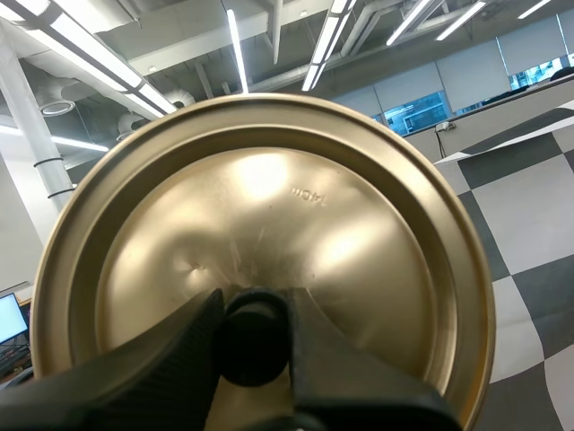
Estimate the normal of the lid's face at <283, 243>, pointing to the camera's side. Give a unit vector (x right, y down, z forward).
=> [-0.06, -0.09, -0.99]
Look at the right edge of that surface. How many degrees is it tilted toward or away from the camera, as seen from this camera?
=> Toward by 4°
